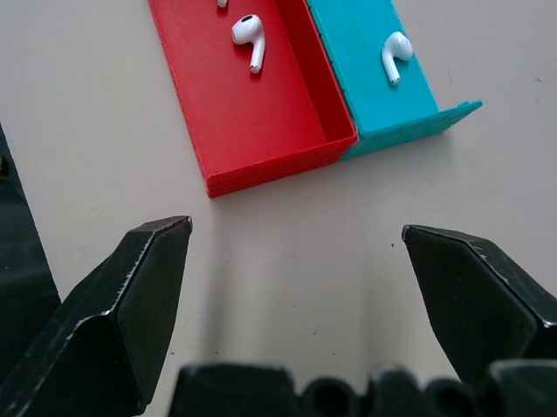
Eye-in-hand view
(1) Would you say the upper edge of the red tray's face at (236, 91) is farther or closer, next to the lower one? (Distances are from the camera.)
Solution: Farther.
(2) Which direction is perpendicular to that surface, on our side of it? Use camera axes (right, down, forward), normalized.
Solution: x=0.14, y=-0.23, z=-0.96
